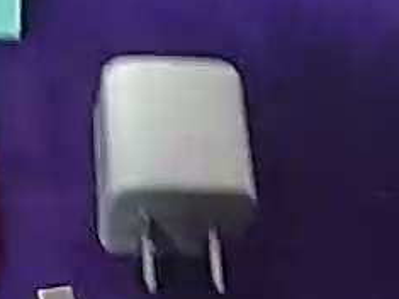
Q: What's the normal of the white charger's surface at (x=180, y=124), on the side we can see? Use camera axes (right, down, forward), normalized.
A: x=0.20, y=-0.51, z=-0.84
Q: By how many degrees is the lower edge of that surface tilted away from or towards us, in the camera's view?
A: towards us by 33 degrees
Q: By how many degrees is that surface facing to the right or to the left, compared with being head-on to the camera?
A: to the right by 13 degrees
